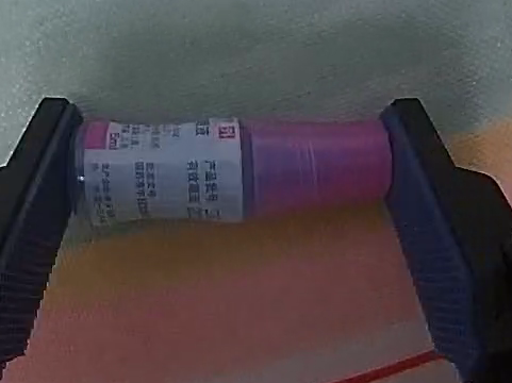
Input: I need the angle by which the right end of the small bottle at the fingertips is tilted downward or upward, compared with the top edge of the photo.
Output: 2 degrees up
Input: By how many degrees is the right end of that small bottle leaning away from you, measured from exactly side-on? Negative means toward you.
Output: 4
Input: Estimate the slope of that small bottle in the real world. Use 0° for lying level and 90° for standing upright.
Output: 5 degrees
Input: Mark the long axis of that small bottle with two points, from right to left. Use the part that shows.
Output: (391, 160) and (75, 173)
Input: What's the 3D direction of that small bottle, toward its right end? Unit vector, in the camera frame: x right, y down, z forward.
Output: [0.99, -0.05, 0.10]
